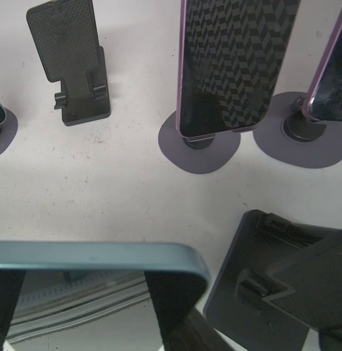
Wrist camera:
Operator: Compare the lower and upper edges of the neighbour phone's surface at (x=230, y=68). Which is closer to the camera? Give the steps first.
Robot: Normal (right, down, forward): [0.29, 0.54, -0.79]
Result: the upper edge
